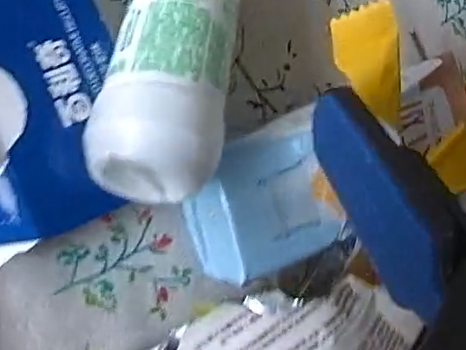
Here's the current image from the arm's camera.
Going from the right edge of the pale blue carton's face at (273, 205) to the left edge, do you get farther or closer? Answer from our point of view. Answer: closer
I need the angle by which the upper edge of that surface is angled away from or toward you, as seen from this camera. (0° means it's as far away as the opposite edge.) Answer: 0 degrees
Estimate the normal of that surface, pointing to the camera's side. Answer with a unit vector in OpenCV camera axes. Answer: x=0.42, y=-0.05, z=-0.90
